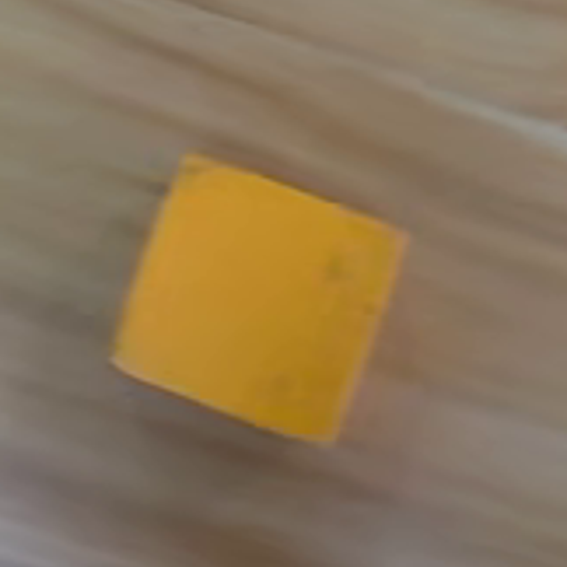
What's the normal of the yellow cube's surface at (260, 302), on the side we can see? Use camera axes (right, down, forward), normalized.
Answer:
x=0.06, y=-0.02, z=-1.00
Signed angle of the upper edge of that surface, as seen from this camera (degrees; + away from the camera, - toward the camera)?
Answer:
0
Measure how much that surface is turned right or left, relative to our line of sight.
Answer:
3 degrees right
